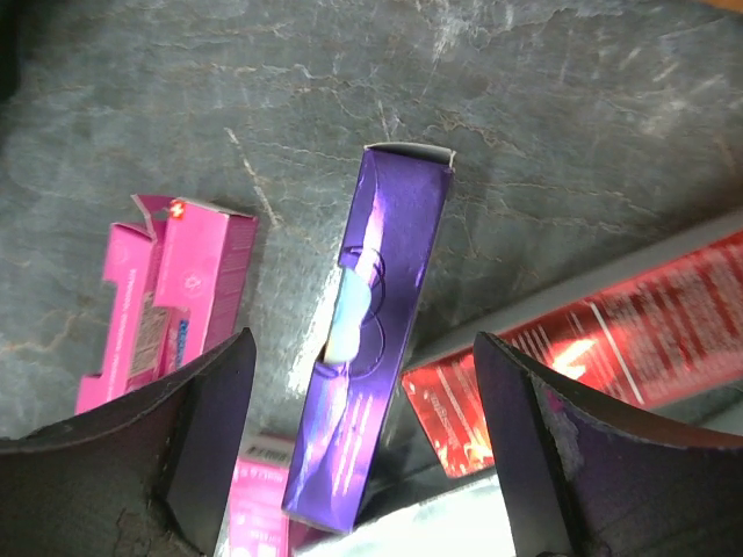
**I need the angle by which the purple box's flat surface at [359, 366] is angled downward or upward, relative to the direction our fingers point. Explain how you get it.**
Normal (right, down, forward): x=-0.22, y=0.12, z=-0.97
Fingers: x=-0.01, y=-0.76, z=0.65
Result: up by 43°

